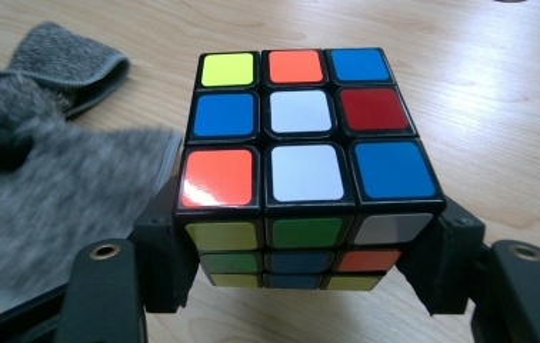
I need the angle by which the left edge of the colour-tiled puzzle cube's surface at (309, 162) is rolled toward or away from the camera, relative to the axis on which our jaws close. Away by 3°
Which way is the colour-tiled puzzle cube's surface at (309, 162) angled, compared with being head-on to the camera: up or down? Up
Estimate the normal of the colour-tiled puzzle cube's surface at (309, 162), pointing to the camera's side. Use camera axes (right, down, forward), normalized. [-0.03, -0.54, -0.84]
